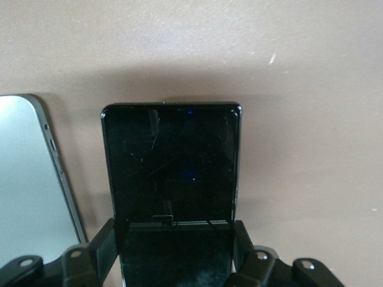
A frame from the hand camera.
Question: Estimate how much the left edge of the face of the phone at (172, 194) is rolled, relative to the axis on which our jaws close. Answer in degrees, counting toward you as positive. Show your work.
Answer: Normal (right, down, forward): (0.00, 0.29, -0.96)
Line between the fingertips: (1.00, -0.01, 0.00)
Result: -1

